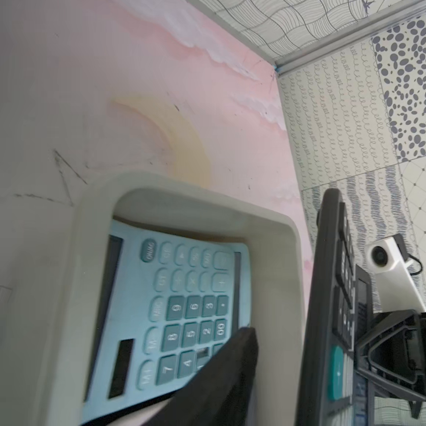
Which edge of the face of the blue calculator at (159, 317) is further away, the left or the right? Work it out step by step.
Normal (right, down, forward): [0.66, -0.18, -0.73]
Result: Right.
